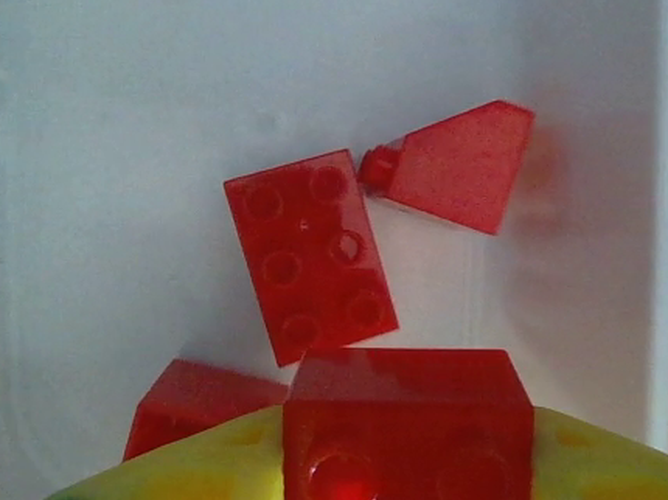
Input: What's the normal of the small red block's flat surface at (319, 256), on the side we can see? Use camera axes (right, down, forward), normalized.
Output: (0.08, 0.09, -0.99)
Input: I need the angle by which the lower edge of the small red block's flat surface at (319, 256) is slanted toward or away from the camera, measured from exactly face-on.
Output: 6° away from the camera
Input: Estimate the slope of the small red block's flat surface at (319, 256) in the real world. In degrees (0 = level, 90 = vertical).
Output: 1°
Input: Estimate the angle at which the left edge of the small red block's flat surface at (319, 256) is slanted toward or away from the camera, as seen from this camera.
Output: 3° toward the camera
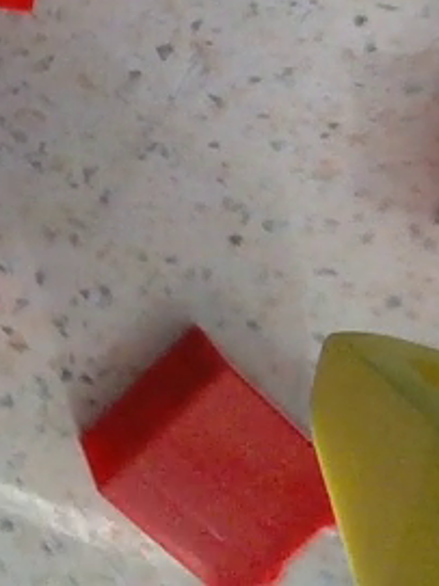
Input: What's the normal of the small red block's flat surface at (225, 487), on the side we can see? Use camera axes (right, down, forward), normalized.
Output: (0.36, 0.40, -0.85)
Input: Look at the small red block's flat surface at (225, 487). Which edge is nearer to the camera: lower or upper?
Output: the upper edge
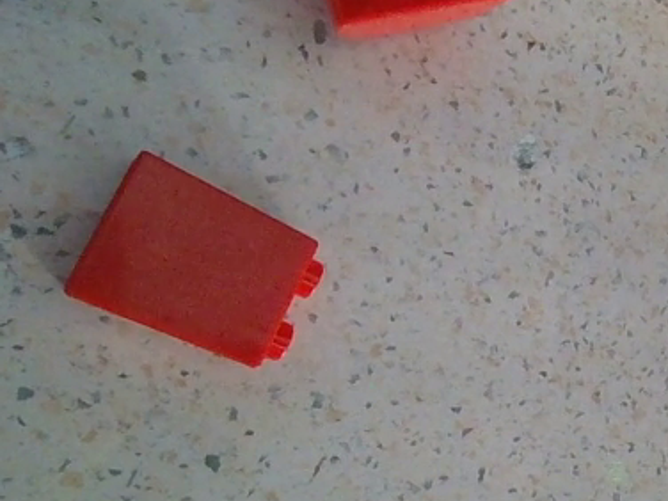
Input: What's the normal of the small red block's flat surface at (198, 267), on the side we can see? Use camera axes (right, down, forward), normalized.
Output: (0.31, -0.02, -0.95)
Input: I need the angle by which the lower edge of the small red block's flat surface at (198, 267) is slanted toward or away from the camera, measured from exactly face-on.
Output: 0°
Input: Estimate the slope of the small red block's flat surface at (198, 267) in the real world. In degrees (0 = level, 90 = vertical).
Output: 0°
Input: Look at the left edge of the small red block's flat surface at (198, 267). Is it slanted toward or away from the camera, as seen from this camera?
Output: toward the camera
